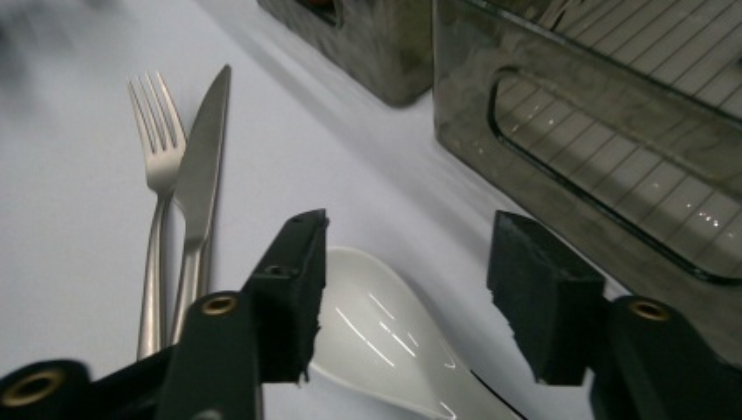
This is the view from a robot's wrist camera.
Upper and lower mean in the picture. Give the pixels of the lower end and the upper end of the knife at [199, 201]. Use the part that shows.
[184, 341] and [215, 62]
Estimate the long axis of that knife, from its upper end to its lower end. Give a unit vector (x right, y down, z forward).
x=0.14, y=0.85, z=-0.51
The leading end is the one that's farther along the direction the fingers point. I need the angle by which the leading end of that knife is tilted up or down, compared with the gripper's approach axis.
41 degrees up
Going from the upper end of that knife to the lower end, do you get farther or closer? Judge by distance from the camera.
closer
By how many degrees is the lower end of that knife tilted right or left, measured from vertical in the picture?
6 degrees left
